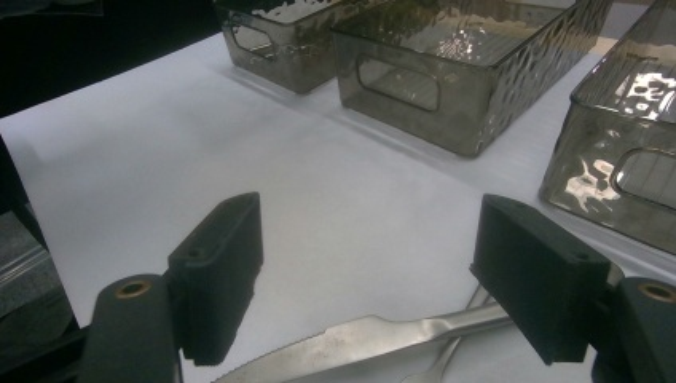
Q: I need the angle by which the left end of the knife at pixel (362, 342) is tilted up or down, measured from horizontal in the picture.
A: down by 12°
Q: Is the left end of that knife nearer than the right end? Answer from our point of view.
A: yes
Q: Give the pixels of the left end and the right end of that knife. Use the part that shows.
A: (215, 373) and (507, 311)
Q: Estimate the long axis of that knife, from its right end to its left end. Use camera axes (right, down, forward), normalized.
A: (-0.98, 0.14, -0.15)
